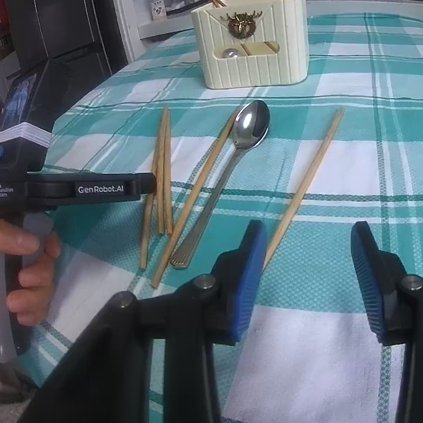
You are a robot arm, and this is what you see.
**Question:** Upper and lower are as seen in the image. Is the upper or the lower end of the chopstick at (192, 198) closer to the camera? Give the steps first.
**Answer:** Ends: upper (237, 110); lower (153, 288)
Axis, lower to upper (right, down, forward): x=0.31, y=-0.76, z=0.57
Result: The lower end.

